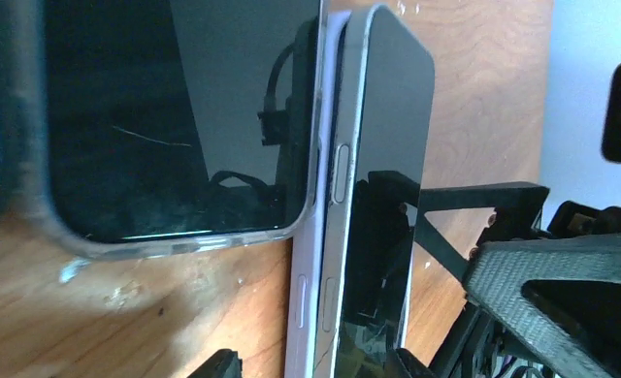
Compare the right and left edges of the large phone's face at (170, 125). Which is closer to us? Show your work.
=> Normal (right, down, forward): (0.78, 0.06, -0.63)
Result: Left
